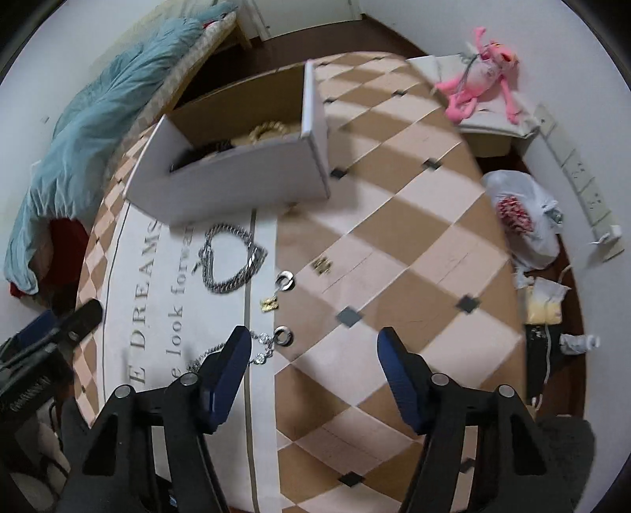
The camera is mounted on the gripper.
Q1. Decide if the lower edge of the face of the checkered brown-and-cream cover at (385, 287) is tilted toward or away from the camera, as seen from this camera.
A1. toward

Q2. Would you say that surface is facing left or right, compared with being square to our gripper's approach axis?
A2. left

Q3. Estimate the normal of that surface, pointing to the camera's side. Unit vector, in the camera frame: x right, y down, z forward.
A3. (-0.24, -0.35, -0.91)

